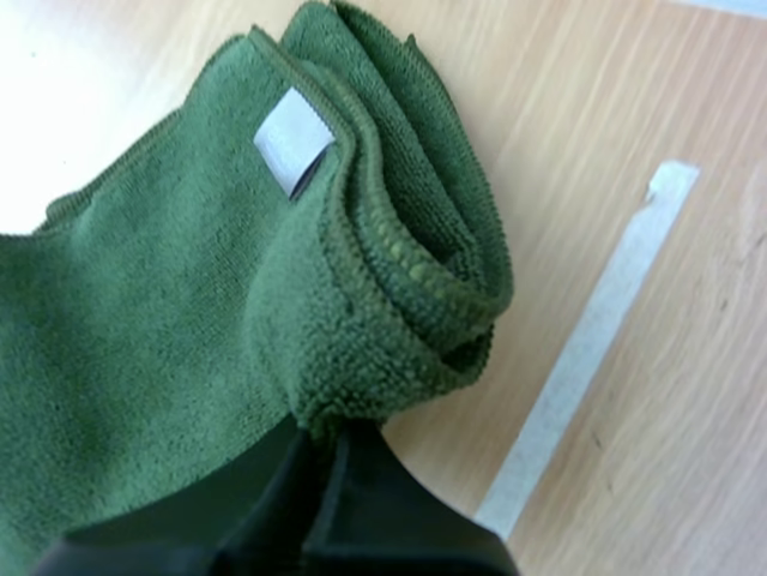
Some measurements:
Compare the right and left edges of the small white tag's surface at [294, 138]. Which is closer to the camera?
right

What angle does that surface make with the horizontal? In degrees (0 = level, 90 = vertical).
20 degrees

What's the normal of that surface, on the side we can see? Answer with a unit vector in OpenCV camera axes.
(-0.58, -0.01, -0.81)

